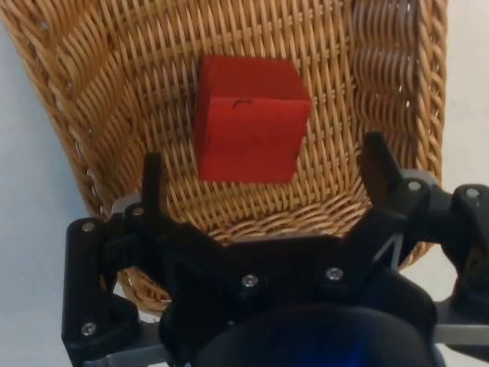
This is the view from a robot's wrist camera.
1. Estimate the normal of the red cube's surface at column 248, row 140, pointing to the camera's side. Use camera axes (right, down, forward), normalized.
x=0.14, y=0.59, z=-0.80
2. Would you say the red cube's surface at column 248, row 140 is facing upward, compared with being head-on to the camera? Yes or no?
no
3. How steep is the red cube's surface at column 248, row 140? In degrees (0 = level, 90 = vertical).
3 deg
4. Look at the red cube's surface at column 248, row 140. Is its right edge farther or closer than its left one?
farther
